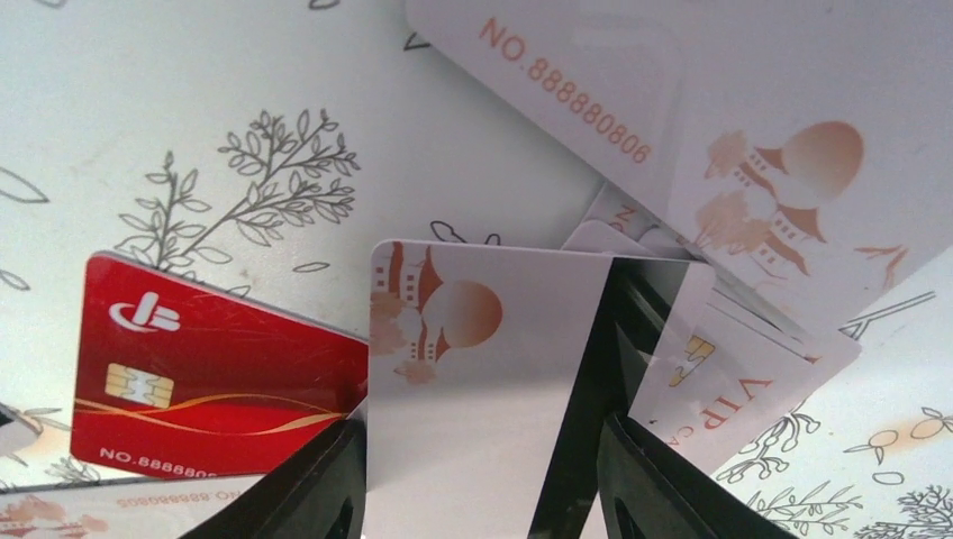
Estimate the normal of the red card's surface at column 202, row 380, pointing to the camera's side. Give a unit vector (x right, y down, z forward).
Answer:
x=0.04, y=0.52, z=-0.85
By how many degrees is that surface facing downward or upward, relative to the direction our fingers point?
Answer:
downward by 7 degrees
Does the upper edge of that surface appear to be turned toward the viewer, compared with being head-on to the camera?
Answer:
yes
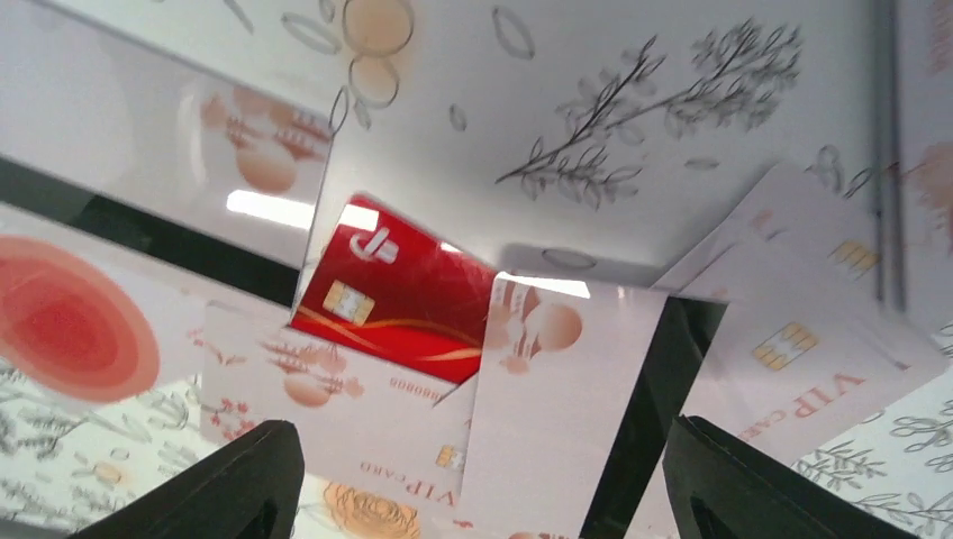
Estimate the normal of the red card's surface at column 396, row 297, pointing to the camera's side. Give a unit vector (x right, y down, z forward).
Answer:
x=-0.12, y=0.48, z=-0.87
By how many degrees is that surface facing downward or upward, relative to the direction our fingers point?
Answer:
downward by 4 degrees
